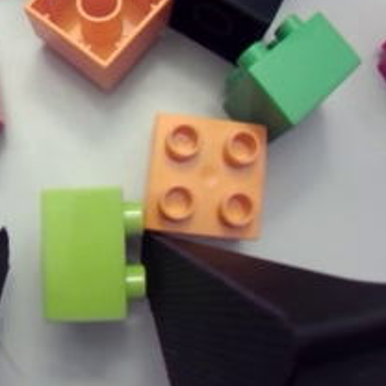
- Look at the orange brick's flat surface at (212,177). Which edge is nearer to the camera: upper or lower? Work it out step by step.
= Normal (right, down, forward): x=0.20, y=-0.11, z=-0.97
Result: The lower edge.
